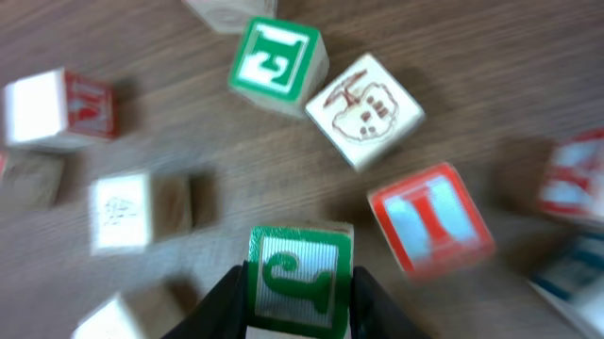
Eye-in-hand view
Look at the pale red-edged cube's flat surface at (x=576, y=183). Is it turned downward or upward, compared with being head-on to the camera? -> Upward.
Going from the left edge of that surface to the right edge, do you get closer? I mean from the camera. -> Yes.
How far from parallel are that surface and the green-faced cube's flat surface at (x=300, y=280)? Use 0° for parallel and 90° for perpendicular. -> 84°.
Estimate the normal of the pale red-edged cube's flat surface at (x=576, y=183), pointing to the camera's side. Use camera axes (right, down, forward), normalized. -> (-0.94, -0.26, 0.21)
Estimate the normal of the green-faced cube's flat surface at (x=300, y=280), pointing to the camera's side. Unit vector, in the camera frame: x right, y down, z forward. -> (-0.11, 0.00, -0.99)
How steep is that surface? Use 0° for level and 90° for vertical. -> 7°.
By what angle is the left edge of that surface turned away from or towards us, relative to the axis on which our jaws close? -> Away from us by 7°.
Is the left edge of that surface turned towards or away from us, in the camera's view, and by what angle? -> Away from us by 7°.
